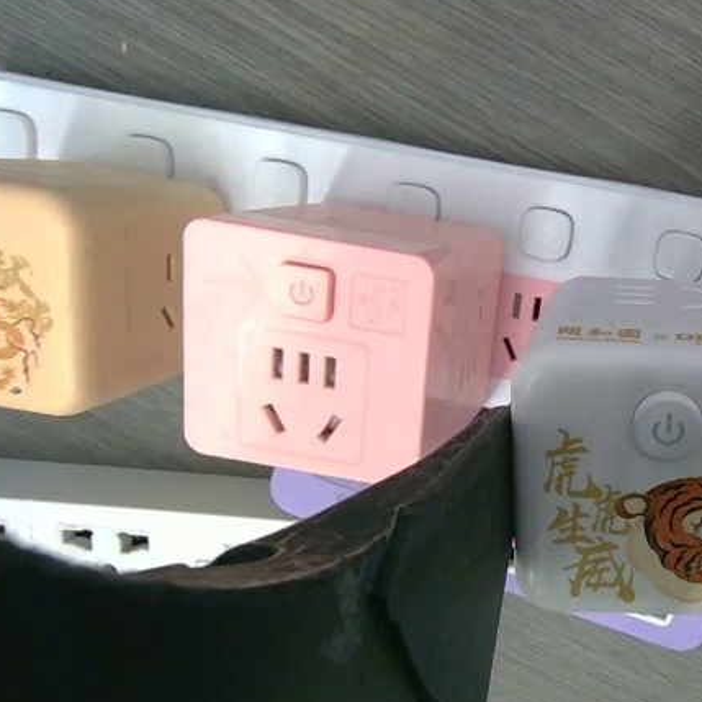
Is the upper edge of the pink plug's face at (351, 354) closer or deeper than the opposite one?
Closer.
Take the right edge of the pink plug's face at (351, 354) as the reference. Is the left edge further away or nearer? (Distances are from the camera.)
Further away.
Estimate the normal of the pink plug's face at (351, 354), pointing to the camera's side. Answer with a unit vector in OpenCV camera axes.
(-0.42, 0.25, -0.87)
